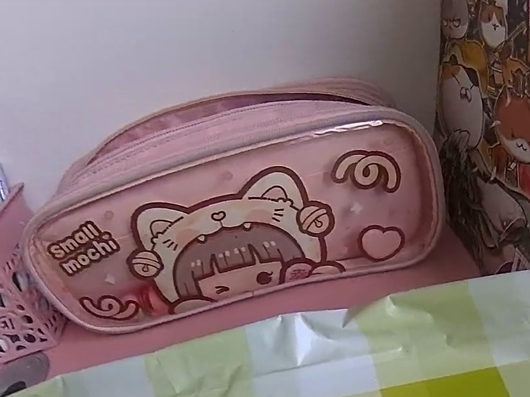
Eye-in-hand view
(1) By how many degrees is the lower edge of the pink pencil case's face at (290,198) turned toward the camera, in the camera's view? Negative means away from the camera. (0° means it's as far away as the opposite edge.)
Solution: -22
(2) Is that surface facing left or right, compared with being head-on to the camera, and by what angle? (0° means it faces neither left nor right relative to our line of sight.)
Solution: 10° right
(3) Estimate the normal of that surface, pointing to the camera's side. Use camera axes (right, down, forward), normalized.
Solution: [0.12, 0.36, -0.92]
